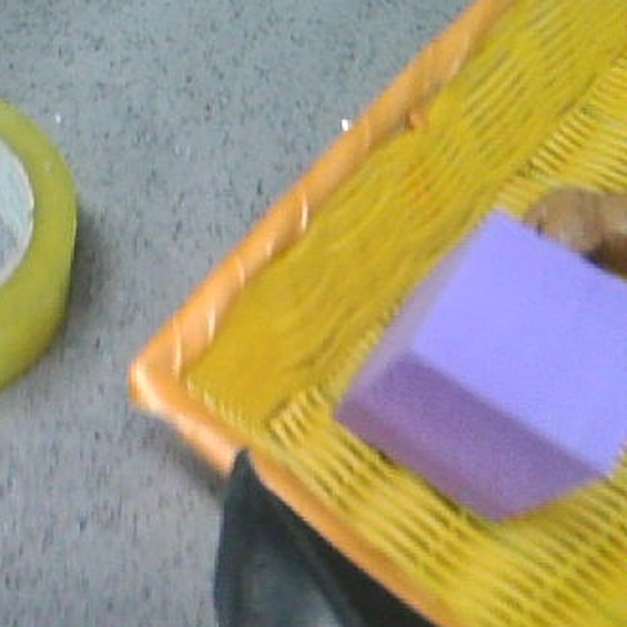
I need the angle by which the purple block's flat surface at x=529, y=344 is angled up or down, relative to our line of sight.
26 degrees up.
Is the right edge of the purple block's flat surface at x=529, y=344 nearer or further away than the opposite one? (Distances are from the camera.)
Further away.
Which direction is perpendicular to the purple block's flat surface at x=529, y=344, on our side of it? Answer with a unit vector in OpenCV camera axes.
x=0.31, y=-0.42, z=-0.86
